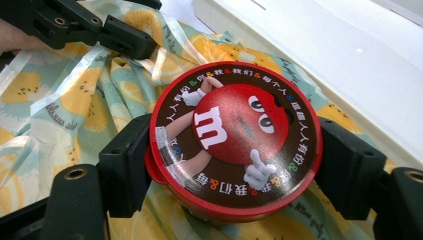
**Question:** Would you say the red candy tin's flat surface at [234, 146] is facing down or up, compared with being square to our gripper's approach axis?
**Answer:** Up.

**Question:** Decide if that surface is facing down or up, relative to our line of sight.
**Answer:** Up.

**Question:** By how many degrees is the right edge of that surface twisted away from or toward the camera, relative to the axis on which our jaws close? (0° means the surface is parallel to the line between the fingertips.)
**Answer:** 0 degrees.

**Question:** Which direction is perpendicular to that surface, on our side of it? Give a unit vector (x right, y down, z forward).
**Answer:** [0.02, -0.44, -0.90]

